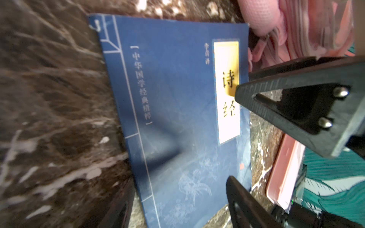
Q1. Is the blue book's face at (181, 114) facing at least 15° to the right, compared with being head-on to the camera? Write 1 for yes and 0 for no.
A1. 1

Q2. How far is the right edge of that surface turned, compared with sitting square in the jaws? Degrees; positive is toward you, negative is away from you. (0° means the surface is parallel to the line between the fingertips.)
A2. -29

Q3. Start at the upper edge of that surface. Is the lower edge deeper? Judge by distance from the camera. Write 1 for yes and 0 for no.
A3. 1

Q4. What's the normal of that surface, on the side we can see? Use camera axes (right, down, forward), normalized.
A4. x=0.52, y=0.16, z=-0.84

